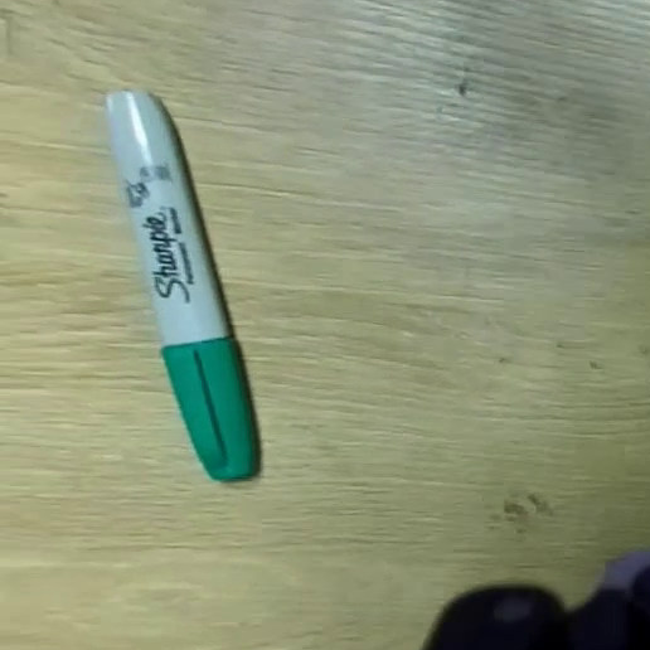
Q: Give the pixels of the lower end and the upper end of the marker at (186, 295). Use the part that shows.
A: (235, 482) and (132, 91)
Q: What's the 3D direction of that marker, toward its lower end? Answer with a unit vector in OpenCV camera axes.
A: x=0.18, y=0.98, z=0.08
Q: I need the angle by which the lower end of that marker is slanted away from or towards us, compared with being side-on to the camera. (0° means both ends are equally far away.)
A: Away by 2°
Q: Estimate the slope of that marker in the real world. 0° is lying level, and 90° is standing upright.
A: 2°
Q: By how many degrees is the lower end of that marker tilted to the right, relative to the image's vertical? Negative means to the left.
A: 15
